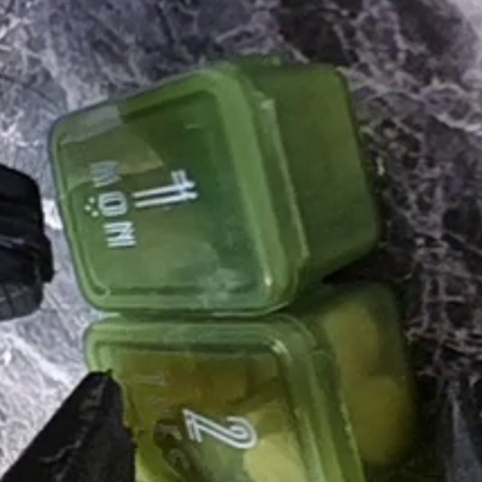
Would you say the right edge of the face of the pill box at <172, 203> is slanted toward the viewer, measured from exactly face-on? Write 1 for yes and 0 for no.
1
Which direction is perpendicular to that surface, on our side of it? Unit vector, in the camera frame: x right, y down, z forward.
x=-0.64, y=0.20, z=-0.74
